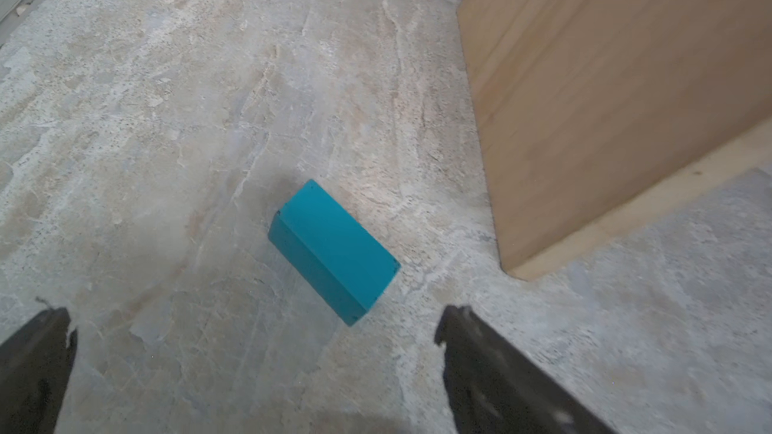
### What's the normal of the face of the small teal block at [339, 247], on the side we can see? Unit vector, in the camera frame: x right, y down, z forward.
[0.20, -0.26, -0.95]

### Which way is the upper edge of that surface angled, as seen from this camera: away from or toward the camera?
away

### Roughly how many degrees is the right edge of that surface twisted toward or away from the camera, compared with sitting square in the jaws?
5° toward

